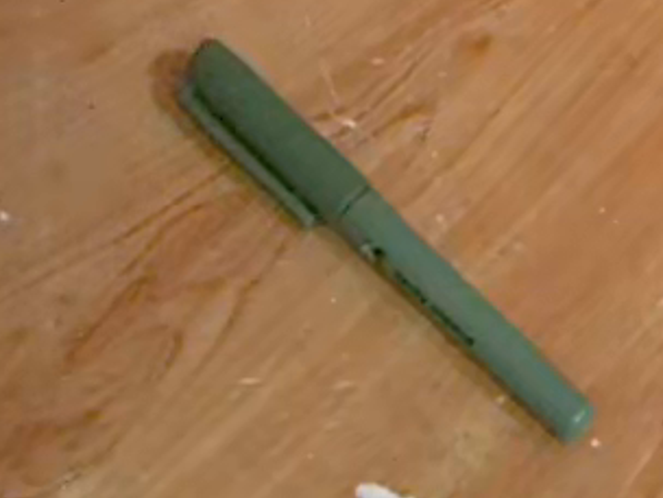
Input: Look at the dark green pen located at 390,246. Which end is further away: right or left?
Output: the left end
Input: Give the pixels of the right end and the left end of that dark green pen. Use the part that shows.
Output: 587,424 and 184,61
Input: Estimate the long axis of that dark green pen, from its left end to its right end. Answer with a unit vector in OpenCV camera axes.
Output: (0.71, 0.65, -0.25)
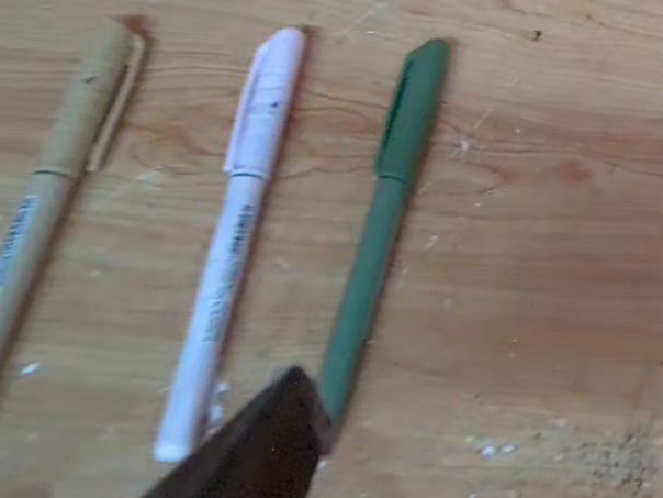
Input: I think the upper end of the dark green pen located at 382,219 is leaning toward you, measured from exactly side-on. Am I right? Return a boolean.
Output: false
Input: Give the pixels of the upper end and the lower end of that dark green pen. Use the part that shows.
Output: 433,37 and 321,433
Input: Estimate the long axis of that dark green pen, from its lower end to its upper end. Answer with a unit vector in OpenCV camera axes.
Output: (0.25, -0.93, 0.27)
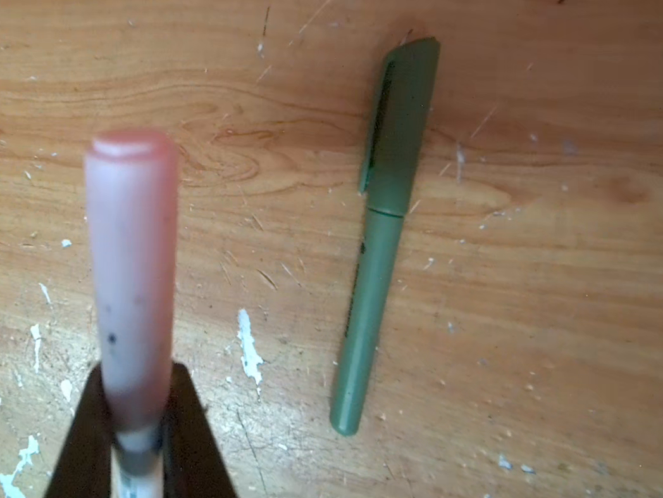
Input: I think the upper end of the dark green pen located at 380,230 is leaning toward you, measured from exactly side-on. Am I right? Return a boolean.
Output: true
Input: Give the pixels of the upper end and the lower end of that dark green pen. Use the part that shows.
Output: 413,37 and 344,435
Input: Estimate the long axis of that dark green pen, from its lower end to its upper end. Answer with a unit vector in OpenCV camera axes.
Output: (0.20, -0.95, -0.22)
